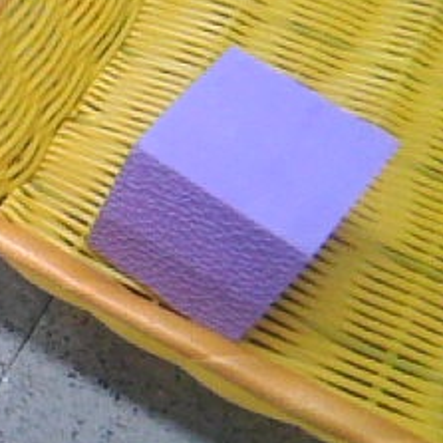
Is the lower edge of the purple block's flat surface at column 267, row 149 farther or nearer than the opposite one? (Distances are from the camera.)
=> Nearer.
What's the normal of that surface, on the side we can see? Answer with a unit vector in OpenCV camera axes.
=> [0.35, -0.54, -0.76]
